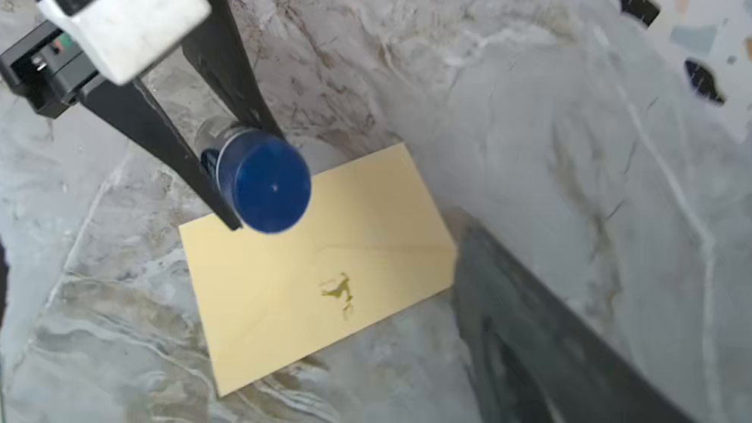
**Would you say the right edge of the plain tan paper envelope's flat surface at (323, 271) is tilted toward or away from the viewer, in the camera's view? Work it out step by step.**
Normal (right, down, forward): x=0.33, y=-0.26, z=-0.91
Result: away

